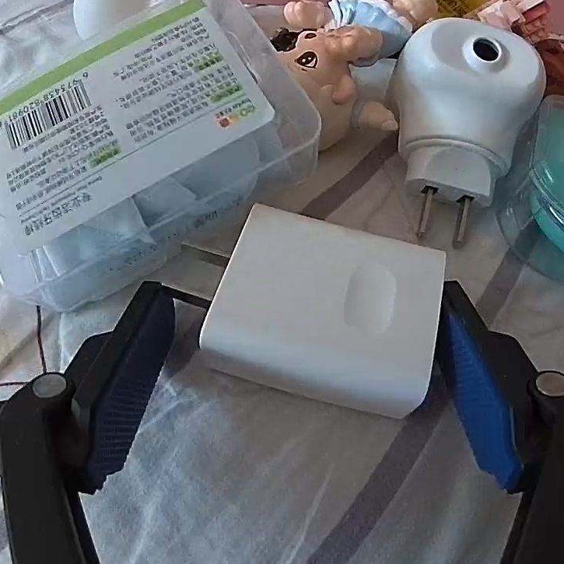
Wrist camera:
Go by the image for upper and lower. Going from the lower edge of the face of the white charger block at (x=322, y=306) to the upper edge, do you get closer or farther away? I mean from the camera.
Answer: farther away
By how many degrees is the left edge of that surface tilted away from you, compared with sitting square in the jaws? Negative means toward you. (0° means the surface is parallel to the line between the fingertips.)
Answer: -3
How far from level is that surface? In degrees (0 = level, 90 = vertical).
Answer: 6°
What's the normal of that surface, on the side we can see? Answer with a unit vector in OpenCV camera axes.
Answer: (0.04, -0.41, -0.91)
